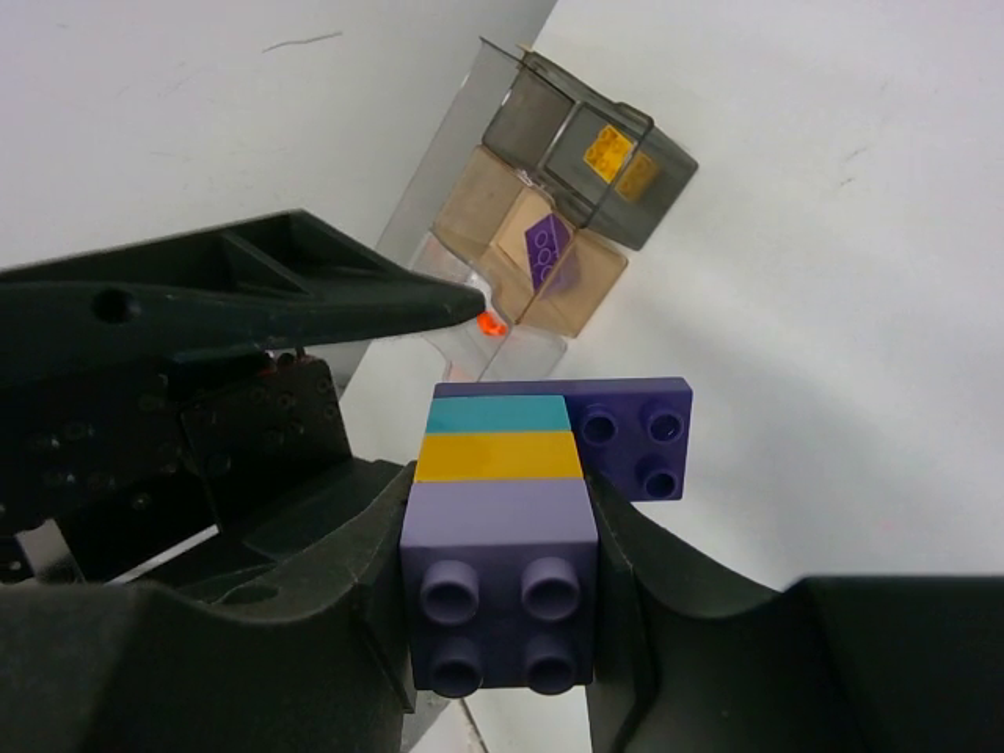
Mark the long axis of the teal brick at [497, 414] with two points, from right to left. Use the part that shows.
[569, 413] and [425, 415]

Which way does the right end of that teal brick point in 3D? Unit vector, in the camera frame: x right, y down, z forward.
x=0.99, y=-0.02, z=-0.12

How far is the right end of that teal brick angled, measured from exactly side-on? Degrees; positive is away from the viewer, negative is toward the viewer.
-8

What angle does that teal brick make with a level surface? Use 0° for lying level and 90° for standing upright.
39°

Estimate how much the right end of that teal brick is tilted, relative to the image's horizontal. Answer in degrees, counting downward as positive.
-1

